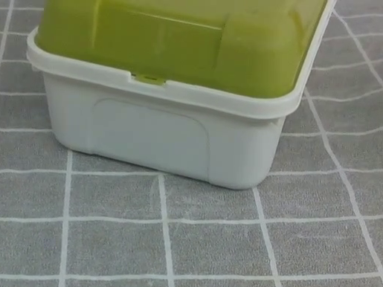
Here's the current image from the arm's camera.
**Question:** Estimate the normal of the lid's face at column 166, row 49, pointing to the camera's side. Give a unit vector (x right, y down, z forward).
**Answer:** x=-0.23, y=0.34, z=-0.91

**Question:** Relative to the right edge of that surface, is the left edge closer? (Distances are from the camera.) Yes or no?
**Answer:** No

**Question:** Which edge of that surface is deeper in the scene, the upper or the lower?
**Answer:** Lower

